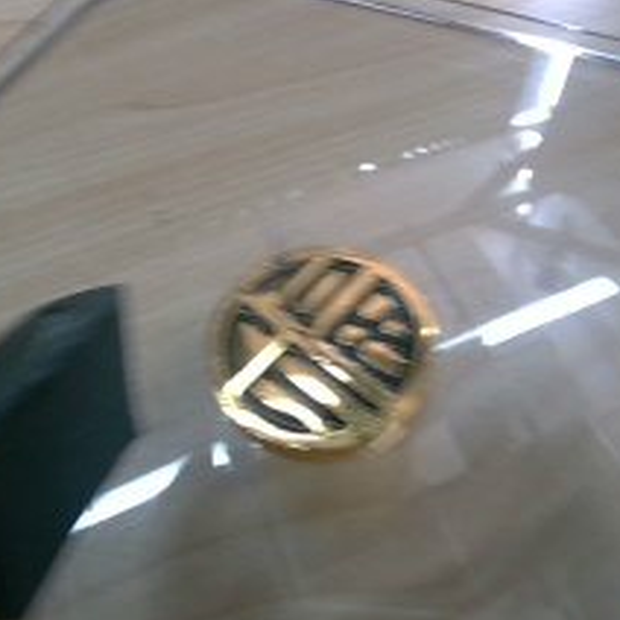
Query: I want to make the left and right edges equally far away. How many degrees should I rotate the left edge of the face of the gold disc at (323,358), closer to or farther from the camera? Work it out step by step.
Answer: Normal (right, down, forward): [-0.05, -0.43, -0.90]
Result: Turn it 2 deg closer to the camera
